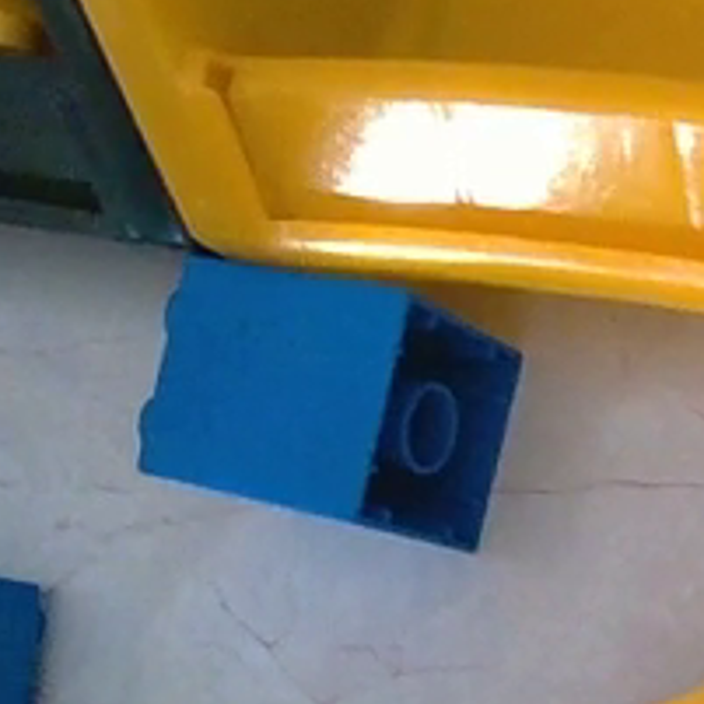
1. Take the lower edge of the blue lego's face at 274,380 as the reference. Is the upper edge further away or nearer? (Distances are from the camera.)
Further away
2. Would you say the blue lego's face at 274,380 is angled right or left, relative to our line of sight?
Left
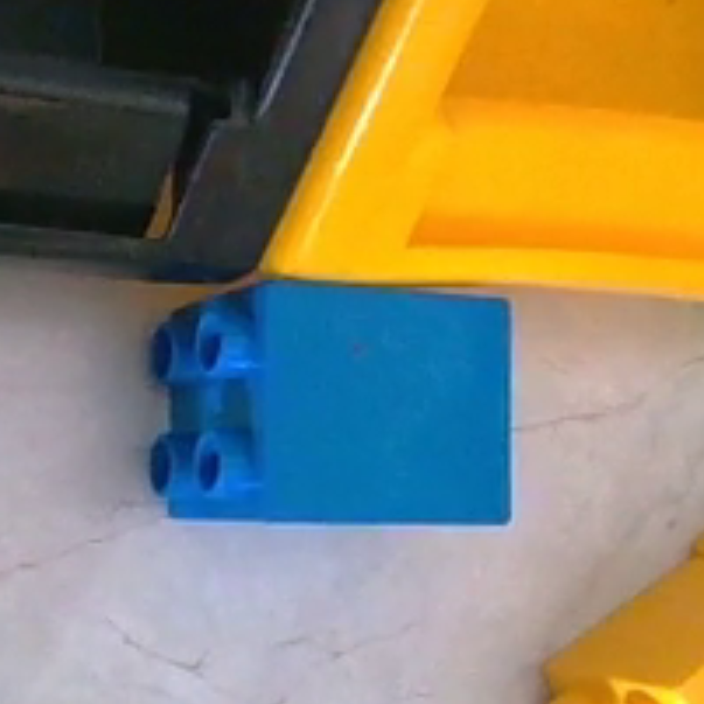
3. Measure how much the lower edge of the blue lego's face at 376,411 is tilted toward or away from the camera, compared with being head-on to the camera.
Toward the camera by 4°
